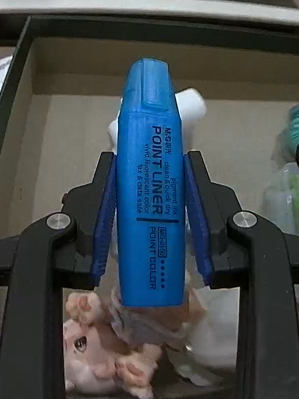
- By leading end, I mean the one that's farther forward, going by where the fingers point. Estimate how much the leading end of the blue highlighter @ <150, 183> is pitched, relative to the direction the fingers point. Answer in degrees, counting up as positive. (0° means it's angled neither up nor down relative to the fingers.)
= 45
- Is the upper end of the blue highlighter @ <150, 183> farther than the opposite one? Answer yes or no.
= Yes.
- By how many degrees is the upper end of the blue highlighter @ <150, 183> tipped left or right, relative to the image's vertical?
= 2 deg left.
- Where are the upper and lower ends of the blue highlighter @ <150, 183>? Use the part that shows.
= <146, 58> and <153, 306>
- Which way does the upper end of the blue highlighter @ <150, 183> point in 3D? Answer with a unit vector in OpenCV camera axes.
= [-0.03, -0.99, 0.13]
